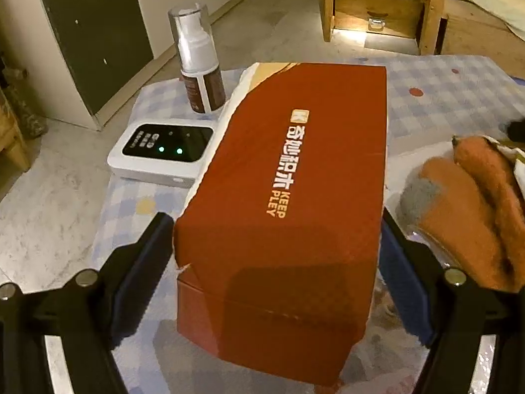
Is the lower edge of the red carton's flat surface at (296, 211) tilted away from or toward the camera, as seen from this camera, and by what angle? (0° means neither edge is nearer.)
Toward by 22 degrees.
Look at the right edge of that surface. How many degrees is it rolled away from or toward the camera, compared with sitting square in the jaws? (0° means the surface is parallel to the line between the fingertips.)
Toward by 9 degrees.
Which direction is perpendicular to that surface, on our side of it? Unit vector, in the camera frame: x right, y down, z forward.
x=-0.17, y=-0.42, z=-0.89
